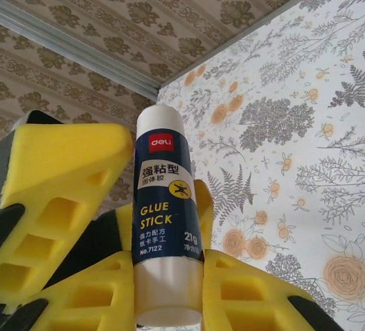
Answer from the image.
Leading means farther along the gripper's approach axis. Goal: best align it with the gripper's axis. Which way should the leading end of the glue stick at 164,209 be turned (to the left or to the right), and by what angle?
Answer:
turn it to the right by 2°
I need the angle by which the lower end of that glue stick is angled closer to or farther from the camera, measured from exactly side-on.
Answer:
closer to the camera by 37°
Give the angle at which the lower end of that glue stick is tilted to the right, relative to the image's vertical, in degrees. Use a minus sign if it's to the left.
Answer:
3
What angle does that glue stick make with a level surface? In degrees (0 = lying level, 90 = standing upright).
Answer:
3°
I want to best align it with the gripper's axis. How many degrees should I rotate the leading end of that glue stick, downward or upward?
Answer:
turn it downward by 25°
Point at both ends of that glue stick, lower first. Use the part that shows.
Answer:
170,326 and 159,104
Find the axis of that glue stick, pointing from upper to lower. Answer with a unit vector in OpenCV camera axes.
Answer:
x=0.09, y=0.76, z=-0.64
